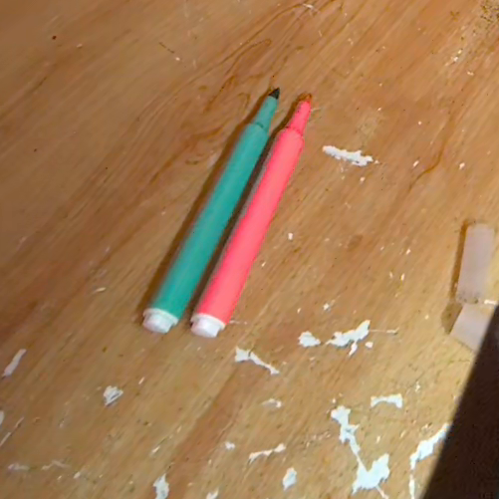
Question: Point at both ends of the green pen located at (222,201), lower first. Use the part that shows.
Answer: (156,333) and (279,89)

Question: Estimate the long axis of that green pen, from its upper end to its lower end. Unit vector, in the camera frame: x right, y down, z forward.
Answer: [-0.36, 0.89, -0.28]

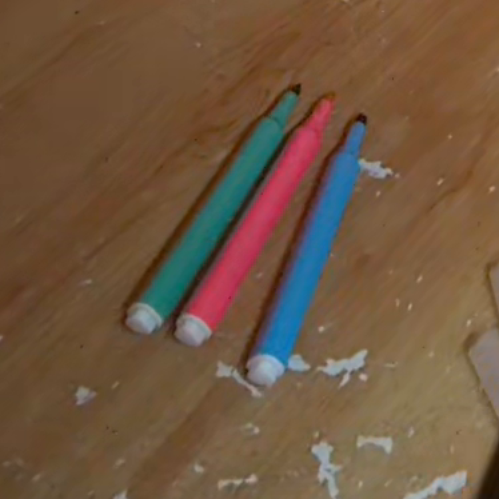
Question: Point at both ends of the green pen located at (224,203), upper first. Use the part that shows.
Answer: (297,90) and (139,334)

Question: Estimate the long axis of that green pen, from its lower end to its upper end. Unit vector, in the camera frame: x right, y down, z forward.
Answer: [0.46, -0.79, 0.41]

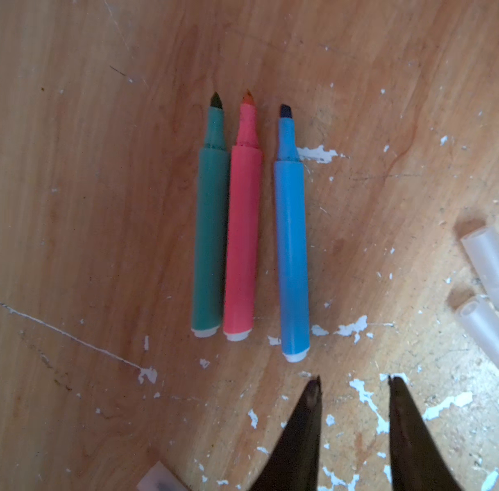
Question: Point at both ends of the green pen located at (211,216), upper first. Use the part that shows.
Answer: (217,93) and (206,337)

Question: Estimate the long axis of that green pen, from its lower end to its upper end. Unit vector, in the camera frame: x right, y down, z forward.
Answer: [0.06, -0.97, -0.22]

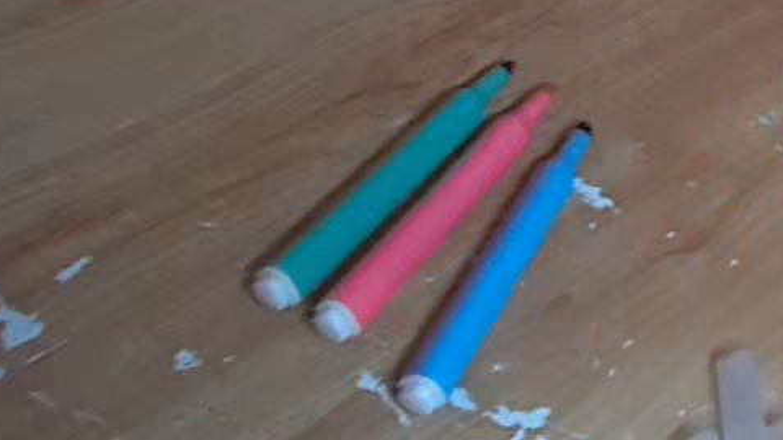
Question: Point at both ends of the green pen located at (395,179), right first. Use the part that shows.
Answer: (512,65) and (265,306)

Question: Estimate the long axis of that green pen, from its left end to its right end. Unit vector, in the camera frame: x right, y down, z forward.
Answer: [0.62, -0.64, 0.45]

